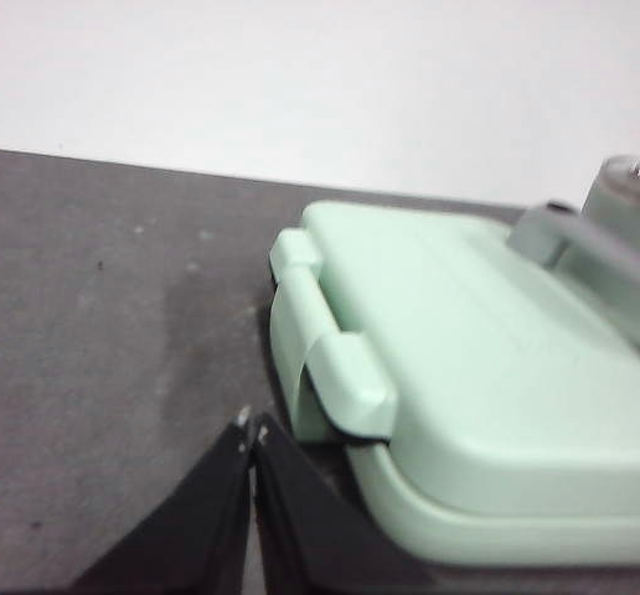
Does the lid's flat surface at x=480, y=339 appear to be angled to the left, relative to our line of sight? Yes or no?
No.

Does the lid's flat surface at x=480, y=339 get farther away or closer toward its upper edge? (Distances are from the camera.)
Farther away.

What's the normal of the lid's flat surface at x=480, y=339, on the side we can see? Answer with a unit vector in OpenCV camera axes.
x=0.19, y=-0.85, z=-0.49

